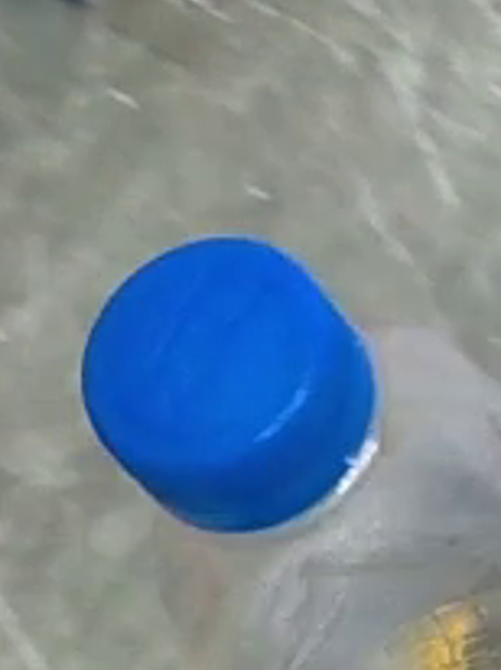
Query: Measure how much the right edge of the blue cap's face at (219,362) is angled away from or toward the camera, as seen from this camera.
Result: Toward by 13°.
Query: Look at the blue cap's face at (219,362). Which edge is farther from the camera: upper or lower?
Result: Upper.
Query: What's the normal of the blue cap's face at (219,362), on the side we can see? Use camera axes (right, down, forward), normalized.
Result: x=-0.18, y=-0.46, z=-0.87
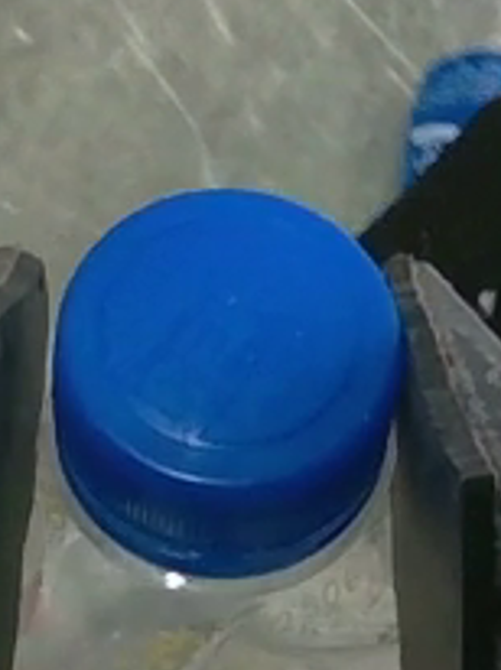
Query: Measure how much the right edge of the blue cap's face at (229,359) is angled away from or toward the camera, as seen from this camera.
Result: 0°.
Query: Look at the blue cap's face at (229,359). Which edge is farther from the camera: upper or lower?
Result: Upper.
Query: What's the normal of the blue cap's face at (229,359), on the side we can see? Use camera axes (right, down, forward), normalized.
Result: x=0.01, y=-0.53, z=-0.85
